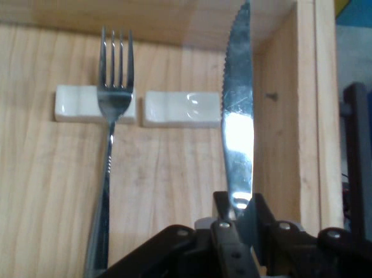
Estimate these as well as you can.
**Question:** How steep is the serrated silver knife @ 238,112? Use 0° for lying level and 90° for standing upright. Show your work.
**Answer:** Ends: upper 238,1; lower 239,216
Axis, lower to upper (right, down, forward): (0.00, -0.99, 0.12)
Up: (0.14, -0.31, -0.94)
Result: 11°

